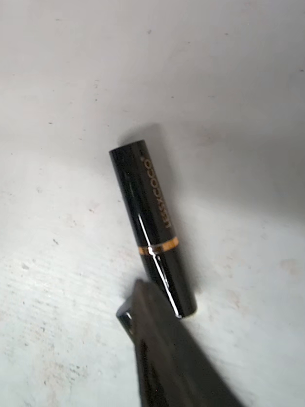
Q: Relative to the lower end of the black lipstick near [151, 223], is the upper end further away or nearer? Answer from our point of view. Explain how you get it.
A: Ends: upper [126, 144]; lower [182, 317]
Axis, lower to upper (right, down, forward): (-0.30, -0.95, -0.10)
Result: nearer
